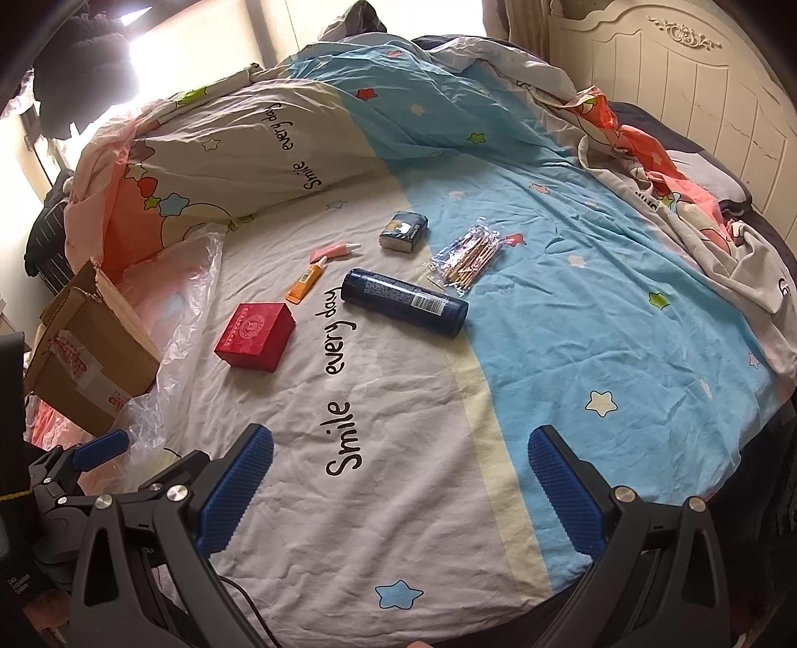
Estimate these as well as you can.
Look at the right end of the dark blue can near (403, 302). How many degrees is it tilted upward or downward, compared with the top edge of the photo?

downward by 20°

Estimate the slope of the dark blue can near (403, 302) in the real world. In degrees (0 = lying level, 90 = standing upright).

1°

